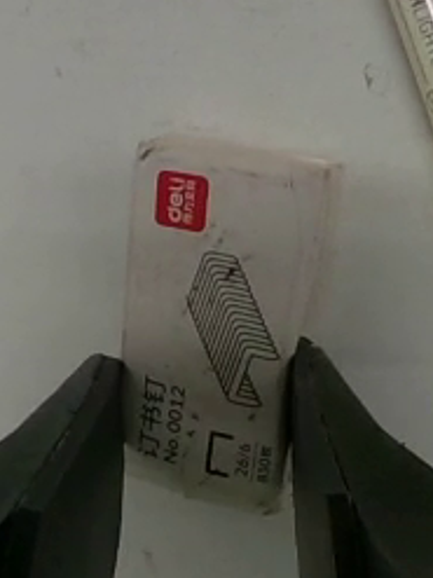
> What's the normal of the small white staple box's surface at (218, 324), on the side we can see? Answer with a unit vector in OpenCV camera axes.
[-0.30, 0.17, -0.94]
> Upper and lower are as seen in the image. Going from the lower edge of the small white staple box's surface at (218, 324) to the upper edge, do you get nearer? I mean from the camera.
yes
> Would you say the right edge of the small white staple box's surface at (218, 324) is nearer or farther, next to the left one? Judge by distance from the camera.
nearer
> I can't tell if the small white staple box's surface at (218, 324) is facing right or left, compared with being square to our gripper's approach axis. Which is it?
left
